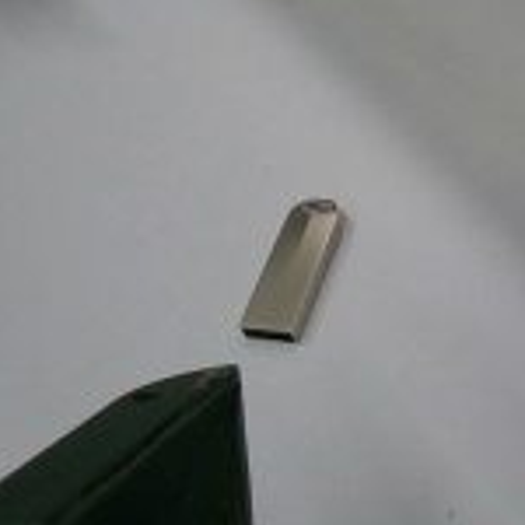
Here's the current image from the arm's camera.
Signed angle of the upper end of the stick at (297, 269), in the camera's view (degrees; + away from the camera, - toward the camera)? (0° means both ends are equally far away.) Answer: 33
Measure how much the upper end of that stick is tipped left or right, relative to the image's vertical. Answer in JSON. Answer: {"direction": "right", "degrees": 24}
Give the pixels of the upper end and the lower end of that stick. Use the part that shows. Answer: (328, 198) and (265, 341)
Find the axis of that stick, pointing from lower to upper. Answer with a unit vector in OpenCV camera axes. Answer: x=0.36, y=-0.76, z=0.54
